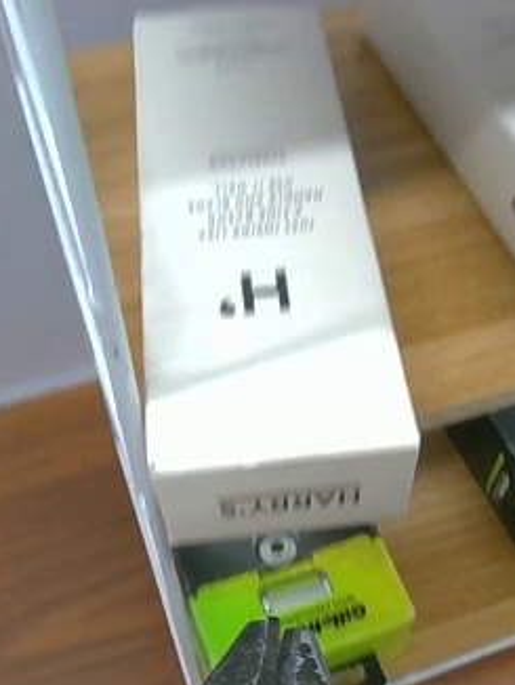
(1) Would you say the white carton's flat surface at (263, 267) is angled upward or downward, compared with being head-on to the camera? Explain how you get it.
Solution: Normal (right, down, forward): (-0.03, -0.66, -0.75)
Result: up
